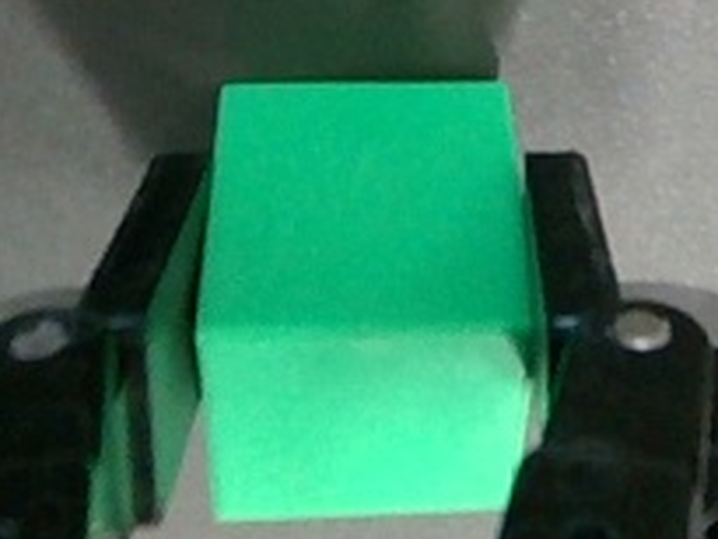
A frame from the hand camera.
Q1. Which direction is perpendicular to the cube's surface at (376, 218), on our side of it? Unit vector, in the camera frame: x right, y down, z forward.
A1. [0.02, -0.62, -0.79]

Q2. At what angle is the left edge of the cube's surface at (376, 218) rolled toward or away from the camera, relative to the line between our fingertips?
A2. toward by 5 deg

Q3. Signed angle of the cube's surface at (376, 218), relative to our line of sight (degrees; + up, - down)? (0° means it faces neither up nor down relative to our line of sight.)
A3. 40

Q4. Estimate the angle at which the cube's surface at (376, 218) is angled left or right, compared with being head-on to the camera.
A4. right by 2 deg

